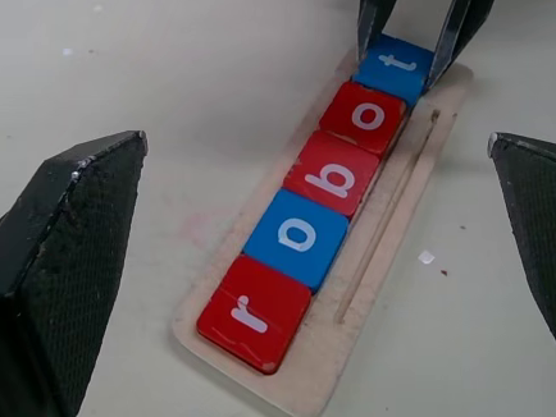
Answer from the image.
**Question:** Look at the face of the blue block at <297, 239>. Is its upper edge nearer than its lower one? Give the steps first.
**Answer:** Normal (right, down, forward): x=-0.05, y=-0.45, z=-0.89
Result: Nope

